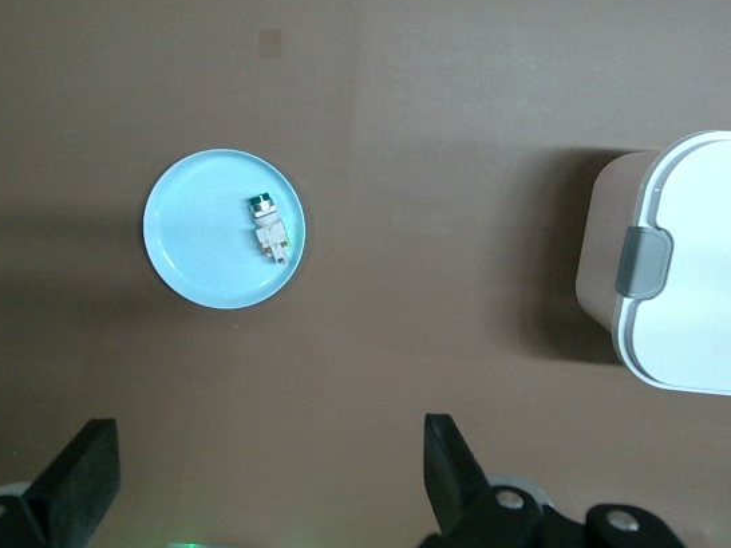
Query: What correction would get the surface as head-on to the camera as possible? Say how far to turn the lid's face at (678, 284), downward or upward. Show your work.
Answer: Normal (right, down, forward): x=0.10, y=0.24, z=-0.97
Result: turn it 17 degrees up
